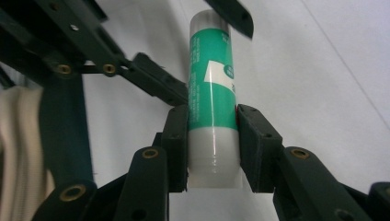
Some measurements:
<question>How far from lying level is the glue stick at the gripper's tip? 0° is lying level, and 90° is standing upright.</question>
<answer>2°</answer>
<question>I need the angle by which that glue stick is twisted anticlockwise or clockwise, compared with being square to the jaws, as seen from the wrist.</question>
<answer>0°</answer>
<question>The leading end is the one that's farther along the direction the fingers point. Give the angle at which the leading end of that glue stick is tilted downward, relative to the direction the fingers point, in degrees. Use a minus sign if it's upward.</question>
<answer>-53</answer>
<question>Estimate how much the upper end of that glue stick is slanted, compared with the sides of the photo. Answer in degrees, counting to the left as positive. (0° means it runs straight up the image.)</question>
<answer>2</answer>
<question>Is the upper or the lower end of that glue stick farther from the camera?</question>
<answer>Upper</answer>
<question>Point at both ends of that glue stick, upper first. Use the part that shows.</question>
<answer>(210, 10) and (215, 187)</answer>
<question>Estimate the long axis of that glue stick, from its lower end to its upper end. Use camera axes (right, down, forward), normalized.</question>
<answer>[0.00, -0.94, 0.33]</answer>
